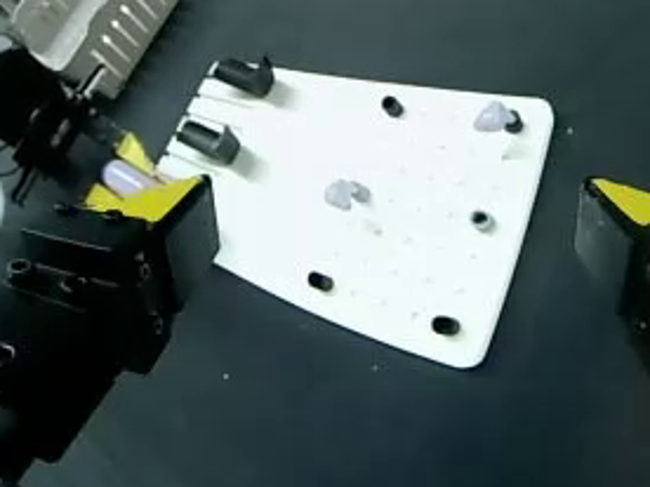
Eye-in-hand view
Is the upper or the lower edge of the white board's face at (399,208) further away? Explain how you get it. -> Normal (right, down, forward): (-0.51, -0.26, -0.82)
Result: upper
